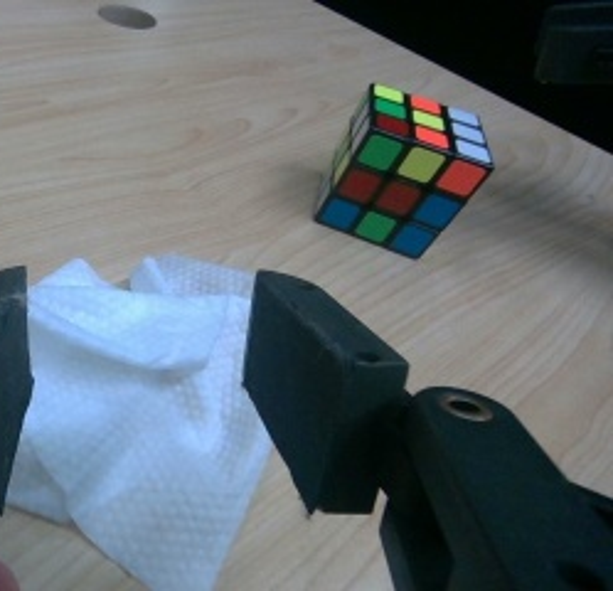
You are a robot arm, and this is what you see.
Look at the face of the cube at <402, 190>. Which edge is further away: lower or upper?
lower
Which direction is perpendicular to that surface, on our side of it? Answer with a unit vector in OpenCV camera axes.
x=-0.09, y=0.62, z=-0.78
